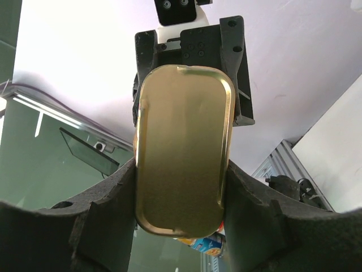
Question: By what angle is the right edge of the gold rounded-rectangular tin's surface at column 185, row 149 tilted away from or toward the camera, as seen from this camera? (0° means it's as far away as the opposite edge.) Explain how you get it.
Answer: Normal (right, down, forward): (-0.05, 0.05, -1.00)
Result: toward the camera by 2°

